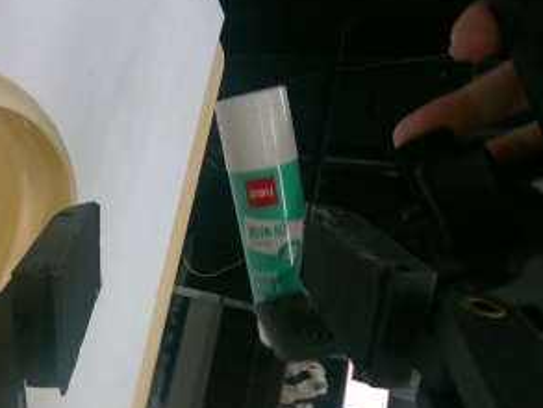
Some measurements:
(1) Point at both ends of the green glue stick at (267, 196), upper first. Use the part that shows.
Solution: (254, 91) and (280, 301)
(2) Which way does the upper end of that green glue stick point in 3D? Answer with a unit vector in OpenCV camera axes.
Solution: (-0.12, -0.98, -0.17)
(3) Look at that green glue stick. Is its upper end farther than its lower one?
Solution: no
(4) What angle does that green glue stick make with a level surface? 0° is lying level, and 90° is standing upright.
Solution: 12°
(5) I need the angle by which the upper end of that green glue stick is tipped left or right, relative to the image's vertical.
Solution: 7° left
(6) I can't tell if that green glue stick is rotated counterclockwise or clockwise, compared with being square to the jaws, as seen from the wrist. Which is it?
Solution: counterclockwise
